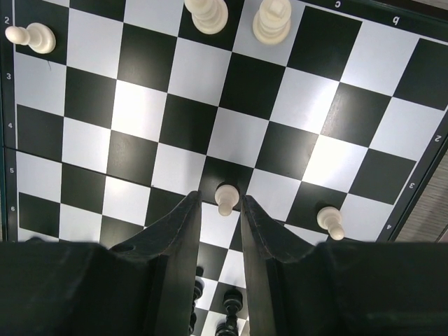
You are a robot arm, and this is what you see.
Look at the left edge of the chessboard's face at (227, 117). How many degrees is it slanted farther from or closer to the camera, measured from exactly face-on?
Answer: 4 degrees farther.
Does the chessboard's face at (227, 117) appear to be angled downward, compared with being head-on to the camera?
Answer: Yes.
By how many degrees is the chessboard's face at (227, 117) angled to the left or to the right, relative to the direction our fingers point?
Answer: 5 degrees left.
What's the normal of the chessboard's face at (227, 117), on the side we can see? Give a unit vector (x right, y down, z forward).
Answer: x=-0.08, y=0.34, z=-0.94
